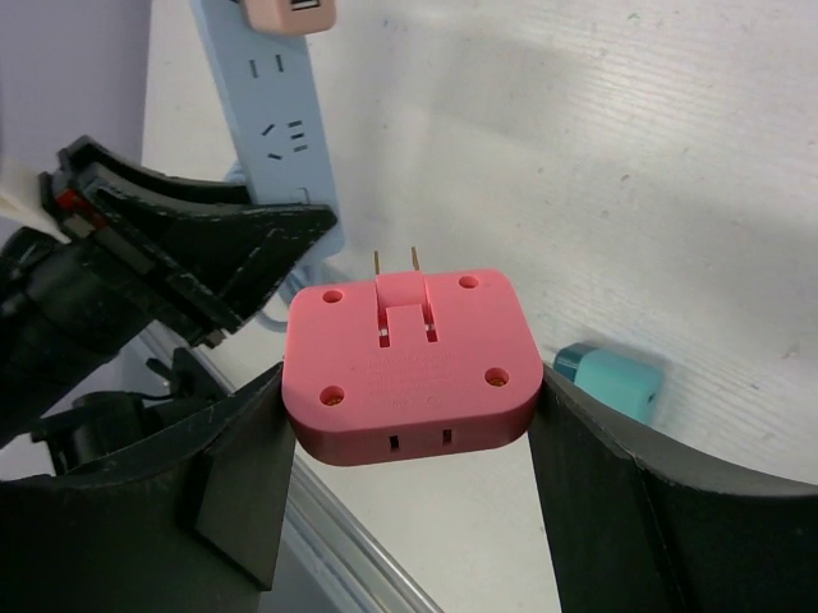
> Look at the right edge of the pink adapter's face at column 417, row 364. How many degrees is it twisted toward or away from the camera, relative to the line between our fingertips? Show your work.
Normal (right, down, forward): x=-0.02, y=-0.71, z=-0.70
Line between the fingertips: x=1.00, y=0.00, z=-0.02
Result: 0 degrees.
